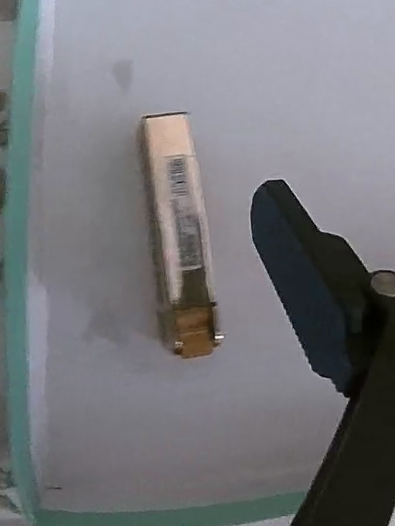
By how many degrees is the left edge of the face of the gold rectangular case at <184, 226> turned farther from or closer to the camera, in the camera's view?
10 degrees closer.
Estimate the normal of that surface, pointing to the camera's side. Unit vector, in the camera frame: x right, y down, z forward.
(0.20, 0.01, -0.98)
